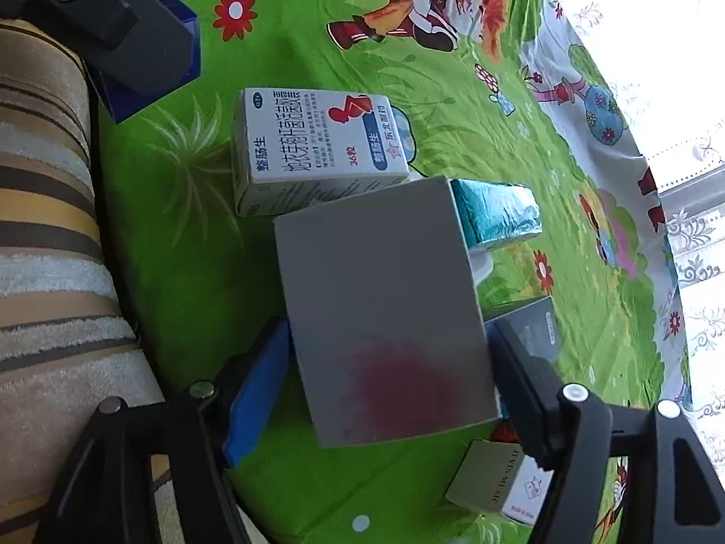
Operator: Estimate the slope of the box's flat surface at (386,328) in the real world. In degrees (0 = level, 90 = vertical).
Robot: 41°
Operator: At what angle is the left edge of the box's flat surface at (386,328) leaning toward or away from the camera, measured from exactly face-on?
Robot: 6° away
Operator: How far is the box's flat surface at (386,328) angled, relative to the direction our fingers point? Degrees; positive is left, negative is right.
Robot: 6
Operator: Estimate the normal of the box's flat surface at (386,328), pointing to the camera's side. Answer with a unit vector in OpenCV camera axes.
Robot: x=-0.17, y=-0.05, z=-0.98
